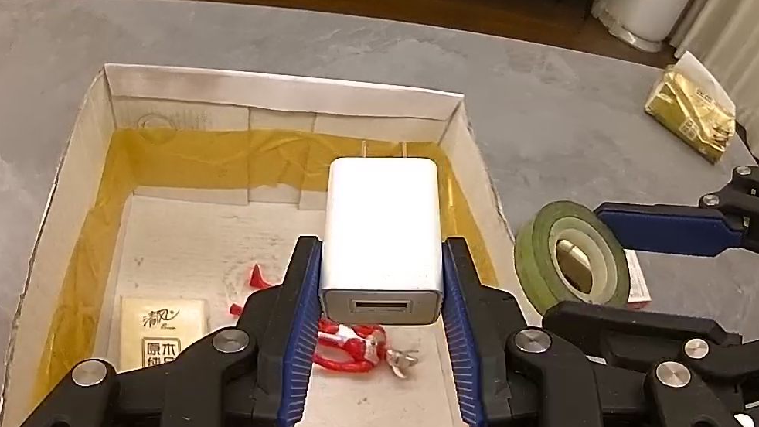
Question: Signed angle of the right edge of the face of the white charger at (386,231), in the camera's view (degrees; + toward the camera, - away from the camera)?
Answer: -2

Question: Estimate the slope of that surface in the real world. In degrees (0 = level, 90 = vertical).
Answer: 12°.

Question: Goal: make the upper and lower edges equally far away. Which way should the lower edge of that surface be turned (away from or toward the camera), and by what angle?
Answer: Turn it 32° away from the camera.

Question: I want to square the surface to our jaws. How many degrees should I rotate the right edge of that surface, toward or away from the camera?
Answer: 0°.

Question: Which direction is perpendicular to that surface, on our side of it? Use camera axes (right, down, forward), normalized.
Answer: (0.02, -0.56, -0.83)

